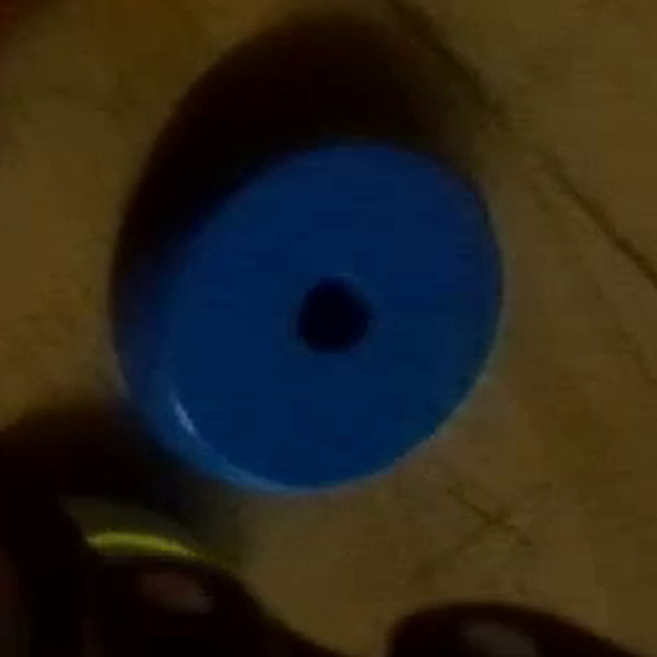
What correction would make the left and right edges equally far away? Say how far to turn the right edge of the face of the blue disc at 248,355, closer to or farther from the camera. turn it closer to the camera by 30 deg
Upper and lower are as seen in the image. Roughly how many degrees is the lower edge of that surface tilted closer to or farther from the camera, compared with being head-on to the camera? farther from the camera by 17 deg
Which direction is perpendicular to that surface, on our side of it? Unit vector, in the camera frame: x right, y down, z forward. x=0.51, y=0.25, z=-0.82
